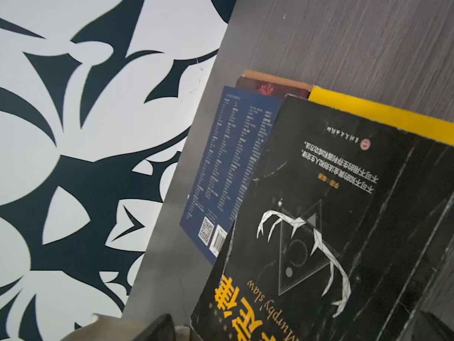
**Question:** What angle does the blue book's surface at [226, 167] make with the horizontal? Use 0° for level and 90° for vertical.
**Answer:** 6 degrees

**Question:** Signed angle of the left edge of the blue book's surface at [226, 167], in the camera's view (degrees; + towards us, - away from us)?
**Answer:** -58

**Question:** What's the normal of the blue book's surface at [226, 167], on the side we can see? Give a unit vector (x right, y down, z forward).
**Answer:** [-0.83, -0.17, -0.53]

